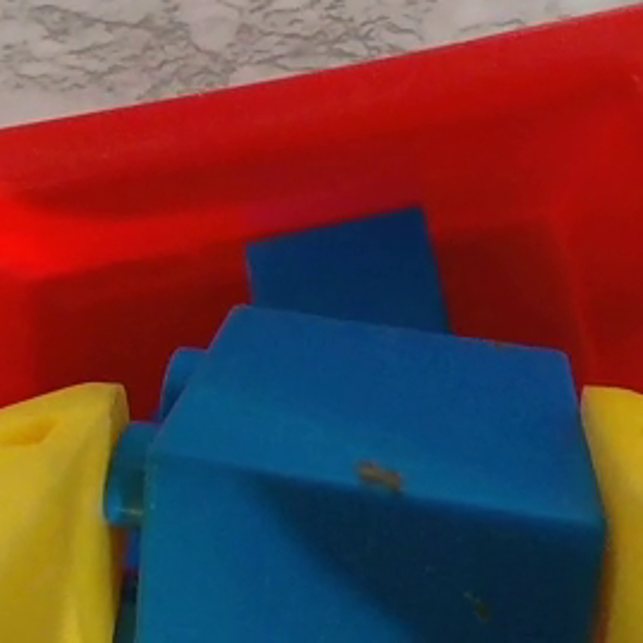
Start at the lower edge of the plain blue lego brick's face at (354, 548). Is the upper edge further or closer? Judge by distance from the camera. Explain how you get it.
Normal (right, down, forward): (-0.06, 0.31, -0.95)
Result: Closer
